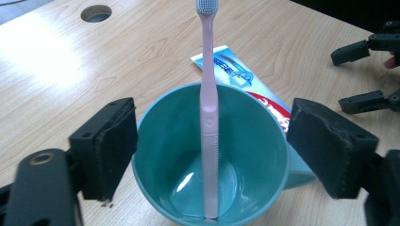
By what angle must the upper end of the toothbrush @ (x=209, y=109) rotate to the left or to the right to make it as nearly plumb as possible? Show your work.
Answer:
Ends: upper (x=207, y=0); lower (x=210, y=218)
Axis, lower to upper (right, down, forward): (-0.03, -0.93, -0.36)
Up: (0.04, -0.52, -0.85)
Result: Turn it to the right by 12 degrees.
